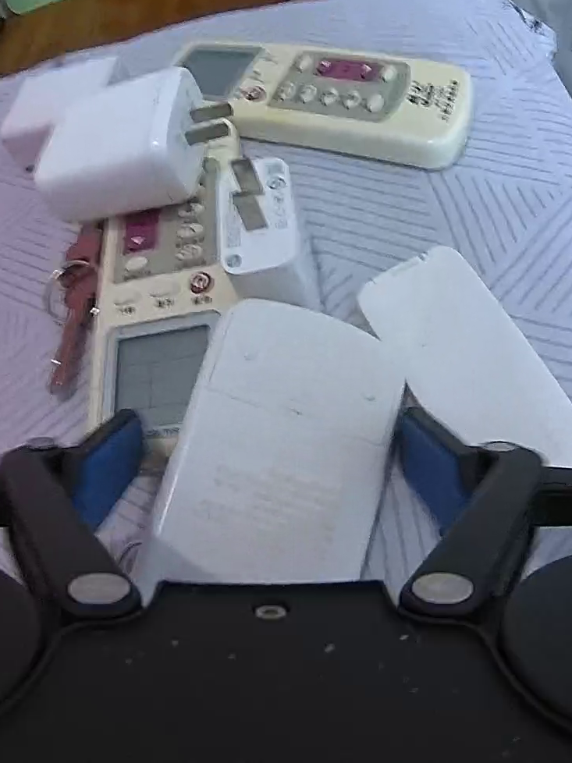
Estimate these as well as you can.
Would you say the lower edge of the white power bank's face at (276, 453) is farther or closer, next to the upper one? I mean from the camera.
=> Closer
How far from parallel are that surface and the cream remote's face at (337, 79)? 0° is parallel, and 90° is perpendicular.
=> 21 degrees
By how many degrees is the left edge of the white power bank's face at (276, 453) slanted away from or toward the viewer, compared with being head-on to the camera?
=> Toward by 7 degrees
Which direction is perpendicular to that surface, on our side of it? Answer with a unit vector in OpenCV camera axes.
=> x=0.14, y=-0.28, z=-0.95
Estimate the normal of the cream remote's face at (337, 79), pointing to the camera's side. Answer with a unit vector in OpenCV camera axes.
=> x=-0.21, y=-0.37, z=-0.91
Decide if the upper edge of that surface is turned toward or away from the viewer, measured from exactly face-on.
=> Away
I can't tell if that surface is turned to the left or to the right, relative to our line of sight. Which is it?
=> Left
